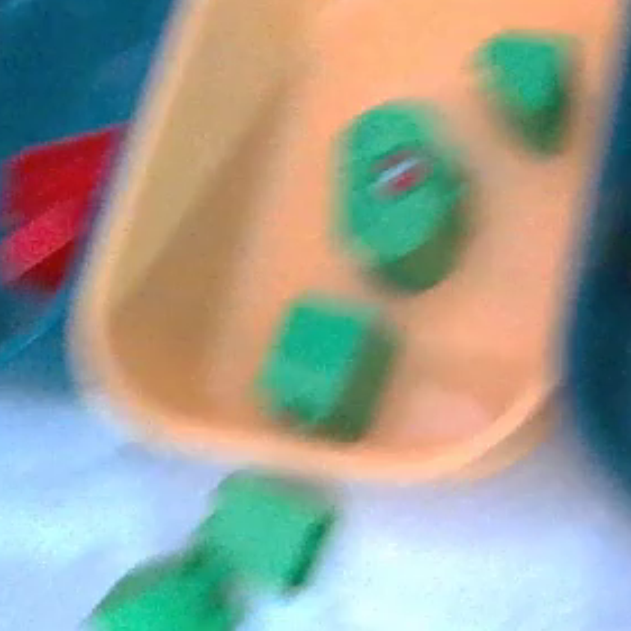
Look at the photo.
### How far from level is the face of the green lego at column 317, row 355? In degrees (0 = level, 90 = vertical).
0 degrees

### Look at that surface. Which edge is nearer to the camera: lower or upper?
lower

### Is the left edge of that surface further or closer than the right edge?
further

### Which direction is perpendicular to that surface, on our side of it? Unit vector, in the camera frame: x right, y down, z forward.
x=-0.41, y=-0.36, z=-0.84

